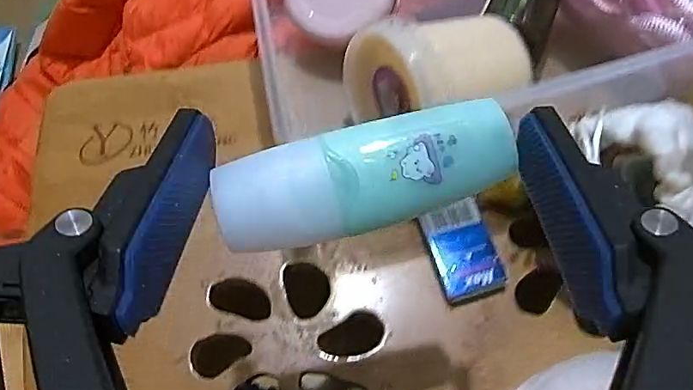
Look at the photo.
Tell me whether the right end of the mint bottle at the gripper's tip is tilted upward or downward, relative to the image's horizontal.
up
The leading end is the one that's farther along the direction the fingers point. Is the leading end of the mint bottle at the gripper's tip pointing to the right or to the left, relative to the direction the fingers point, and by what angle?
71 degrees right
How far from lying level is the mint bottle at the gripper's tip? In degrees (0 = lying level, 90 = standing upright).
2 degrees
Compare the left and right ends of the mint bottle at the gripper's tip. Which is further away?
right
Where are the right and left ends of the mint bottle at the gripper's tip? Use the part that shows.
(512, 125) and (216, 222)
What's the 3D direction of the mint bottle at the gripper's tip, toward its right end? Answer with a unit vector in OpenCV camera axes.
[0.94, -0.32, 0.12]
